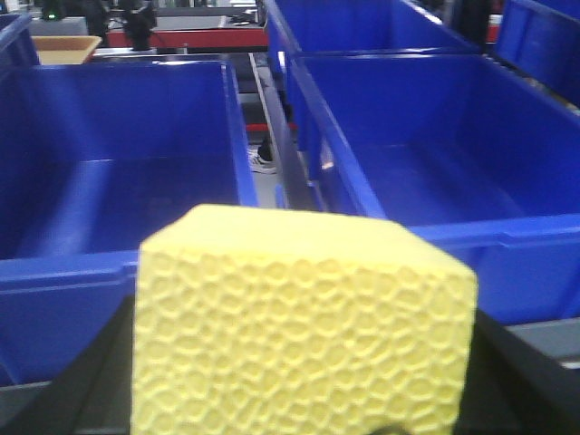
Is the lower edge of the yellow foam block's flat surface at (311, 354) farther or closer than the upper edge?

farther

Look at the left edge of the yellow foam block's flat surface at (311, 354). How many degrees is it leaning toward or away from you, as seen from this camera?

7 deg toward

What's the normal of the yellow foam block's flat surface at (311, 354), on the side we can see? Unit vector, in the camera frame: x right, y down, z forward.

[0.07, 0.20, -0.98]

